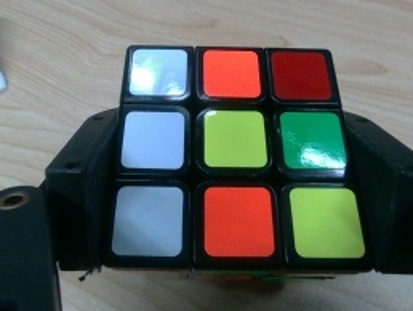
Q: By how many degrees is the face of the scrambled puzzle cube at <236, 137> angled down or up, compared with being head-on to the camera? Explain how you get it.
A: Normal (right, down, forward): (0.04, -0.36, -0.93)
Result: Up by 24 degrees
